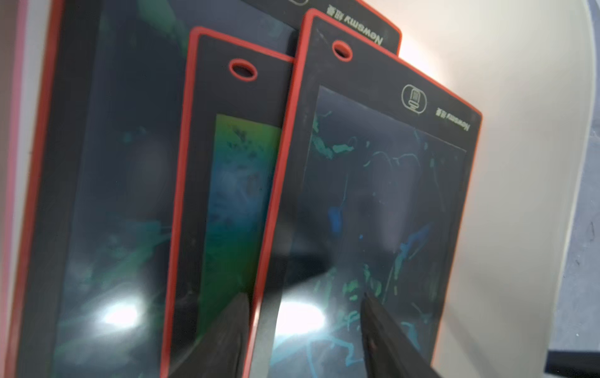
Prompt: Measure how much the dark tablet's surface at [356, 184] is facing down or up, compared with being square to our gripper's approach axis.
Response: 16° up

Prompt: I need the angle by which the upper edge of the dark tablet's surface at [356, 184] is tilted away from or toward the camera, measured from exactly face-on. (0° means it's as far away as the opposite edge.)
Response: 12° toward the camera

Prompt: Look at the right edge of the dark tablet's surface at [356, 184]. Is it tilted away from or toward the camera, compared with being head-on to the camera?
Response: away from the camera

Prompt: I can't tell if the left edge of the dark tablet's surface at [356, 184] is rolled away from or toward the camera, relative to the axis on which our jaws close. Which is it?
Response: toward the camera

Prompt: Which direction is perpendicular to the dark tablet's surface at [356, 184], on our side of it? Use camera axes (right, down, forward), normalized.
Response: x=0.36, y=0.18, z=-0.92

